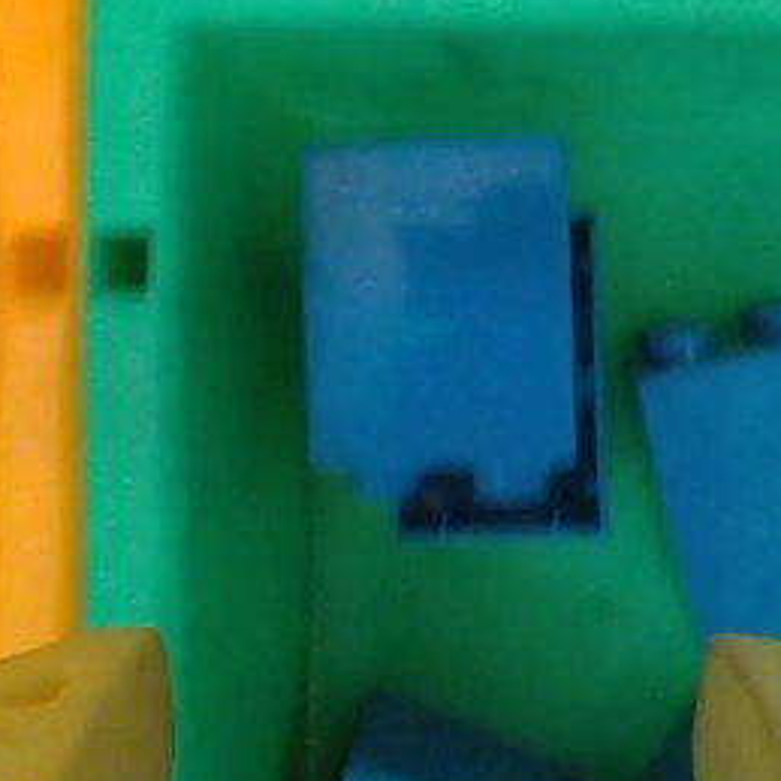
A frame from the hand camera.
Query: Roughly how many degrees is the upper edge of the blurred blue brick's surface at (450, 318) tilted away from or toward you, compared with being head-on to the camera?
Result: Toward by 3 degrees.
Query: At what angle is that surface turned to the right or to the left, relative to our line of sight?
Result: Left by 2 degrees.
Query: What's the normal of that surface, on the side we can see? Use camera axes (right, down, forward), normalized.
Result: [-0.09, 0.11, -0.99]
